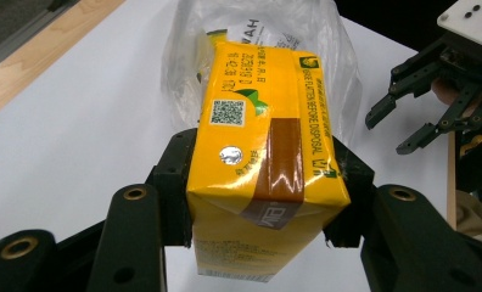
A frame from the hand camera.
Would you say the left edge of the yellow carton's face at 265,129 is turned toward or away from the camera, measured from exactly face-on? Toward
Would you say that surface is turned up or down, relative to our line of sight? Up
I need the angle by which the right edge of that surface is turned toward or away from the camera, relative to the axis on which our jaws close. 3° away
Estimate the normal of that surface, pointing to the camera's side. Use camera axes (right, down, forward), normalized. x=0.12, y=-0.52, z=-0.85
